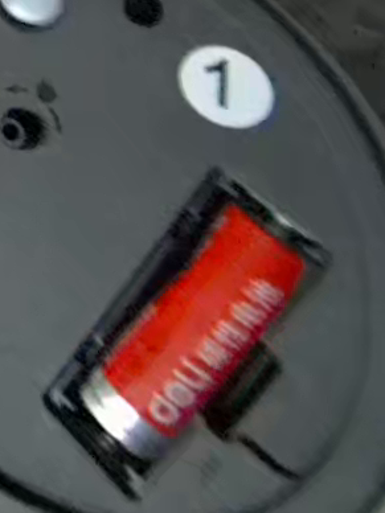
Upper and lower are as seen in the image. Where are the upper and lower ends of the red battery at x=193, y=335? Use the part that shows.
x=275, y=230 and x=112, y=440
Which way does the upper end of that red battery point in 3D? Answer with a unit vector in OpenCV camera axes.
[0.58, -0.77, -0.28]
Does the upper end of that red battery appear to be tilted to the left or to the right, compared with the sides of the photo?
To the right
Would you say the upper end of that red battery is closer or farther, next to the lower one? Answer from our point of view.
Closer
